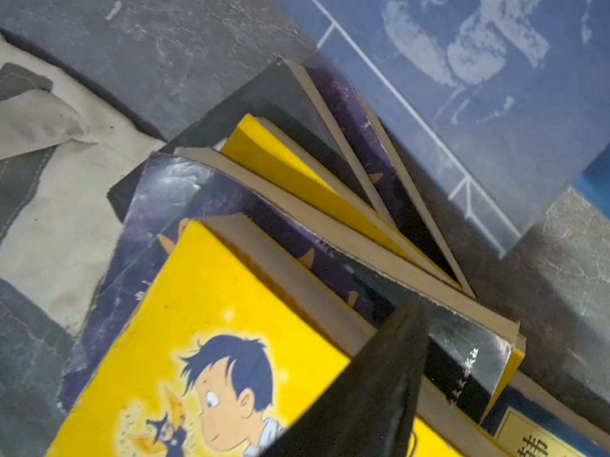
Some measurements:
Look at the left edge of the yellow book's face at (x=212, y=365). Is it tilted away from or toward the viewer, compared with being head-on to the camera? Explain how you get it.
Normal (right, down, forward): x=-0.60, y=0.25, z=-0.76
Result: away from the viewer
